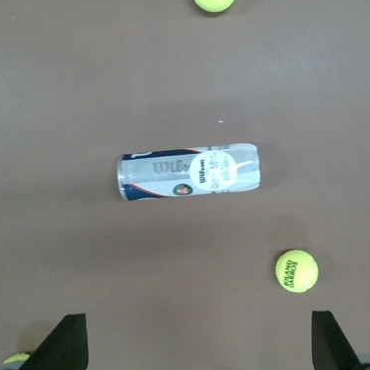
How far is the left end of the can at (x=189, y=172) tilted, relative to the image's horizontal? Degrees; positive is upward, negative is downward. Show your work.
Ends: left (x=117, y=177); right (x=259, y=166)
Result: -5
